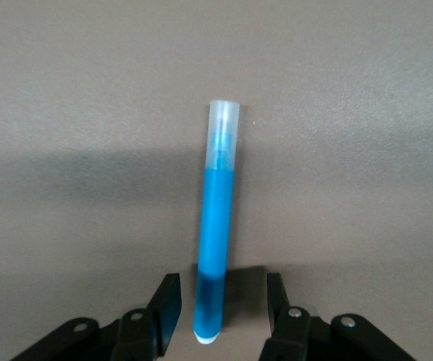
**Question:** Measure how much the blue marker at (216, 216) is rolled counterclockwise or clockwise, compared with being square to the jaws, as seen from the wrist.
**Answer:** 6° CW.

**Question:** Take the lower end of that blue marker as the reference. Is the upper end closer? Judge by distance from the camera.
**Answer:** Yes.

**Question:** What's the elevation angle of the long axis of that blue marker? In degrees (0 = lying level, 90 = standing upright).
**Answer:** 3°.

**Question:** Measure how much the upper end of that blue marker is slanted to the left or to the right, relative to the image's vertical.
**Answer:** 5° right.

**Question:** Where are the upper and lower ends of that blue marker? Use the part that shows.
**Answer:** (225, 100) and (205, 344)

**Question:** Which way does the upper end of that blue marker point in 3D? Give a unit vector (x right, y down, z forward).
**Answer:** x=0.08, y=-0.99, z=-0.08

